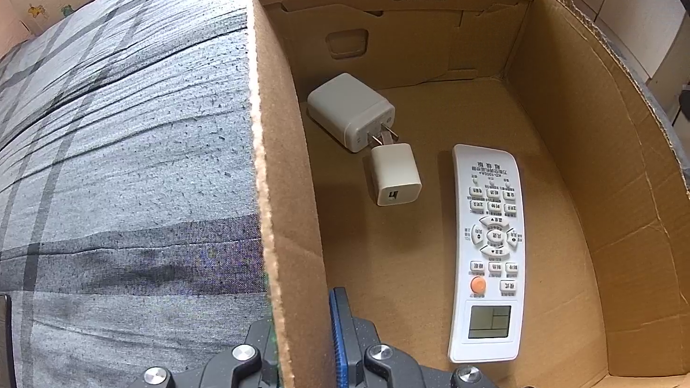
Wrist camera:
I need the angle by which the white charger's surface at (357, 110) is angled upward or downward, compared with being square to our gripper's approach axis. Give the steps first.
Normal (right, down, forward): x=-0.04, y=-0.44, z=-0.90
Fingers: x=-0.13, y=-0.17, z=0.98
Result: Upward by 36 degrees

